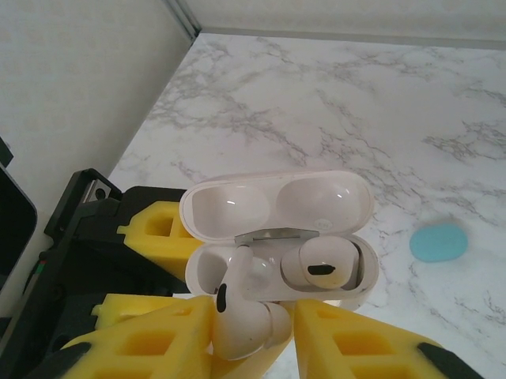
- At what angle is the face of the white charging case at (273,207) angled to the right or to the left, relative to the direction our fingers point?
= 9° to the left
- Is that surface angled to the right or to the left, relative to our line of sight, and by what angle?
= 6° to the left
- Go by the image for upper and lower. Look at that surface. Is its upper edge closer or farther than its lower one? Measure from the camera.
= closer
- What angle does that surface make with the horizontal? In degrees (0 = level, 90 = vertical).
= 39°
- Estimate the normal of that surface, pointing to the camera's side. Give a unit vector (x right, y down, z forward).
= x=-0.16, y=0.23, z=-0.96
